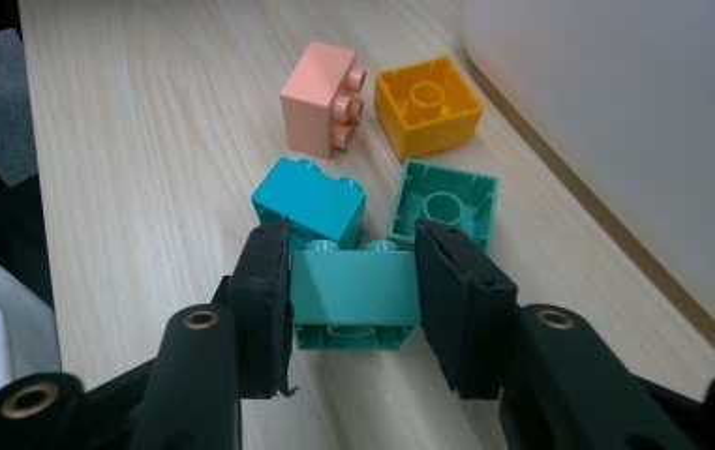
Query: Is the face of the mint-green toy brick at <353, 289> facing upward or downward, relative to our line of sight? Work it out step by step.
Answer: Normal (right, down, forward): x=0.14, y=-0.33, z=-0.93
Result: up
